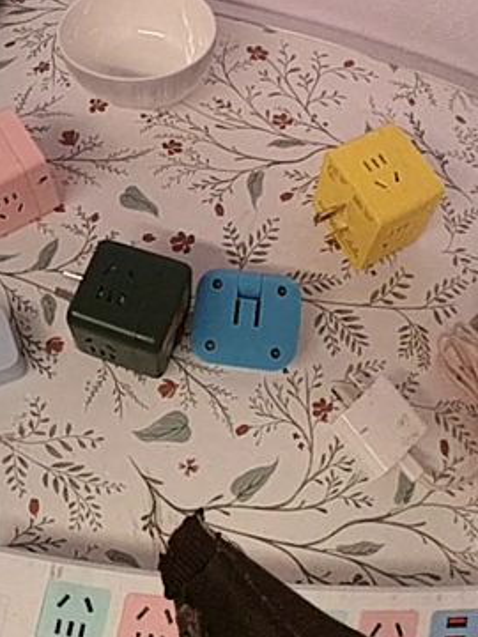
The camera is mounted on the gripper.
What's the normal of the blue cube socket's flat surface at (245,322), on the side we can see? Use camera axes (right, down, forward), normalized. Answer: (0.08, -0.12, -0.99)
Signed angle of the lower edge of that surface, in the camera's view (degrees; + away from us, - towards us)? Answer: -6
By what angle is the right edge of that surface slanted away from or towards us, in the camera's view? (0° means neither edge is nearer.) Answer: Away by 5°
